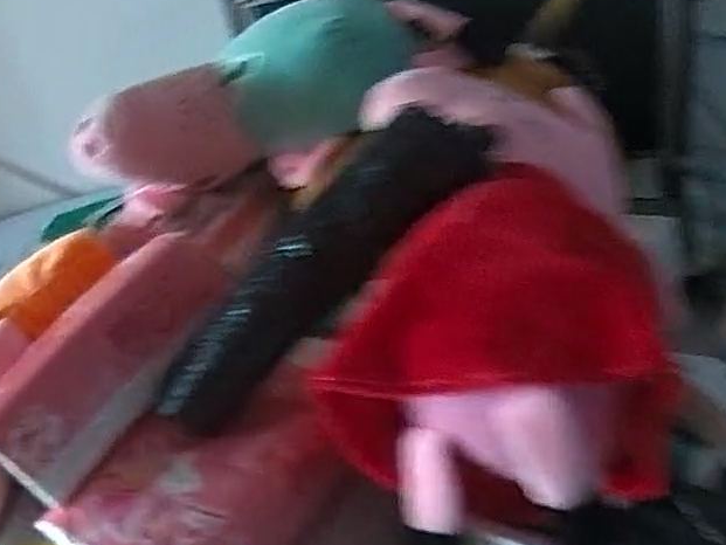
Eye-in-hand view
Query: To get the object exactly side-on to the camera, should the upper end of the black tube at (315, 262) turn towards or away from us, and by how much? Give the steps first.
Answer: Ends: upper (464, 109); lower (176, 426)
Axis, lower to upper (right, down, forward): [0.67, -0.74, -0.08]
Result: Turn it away from us by 7°
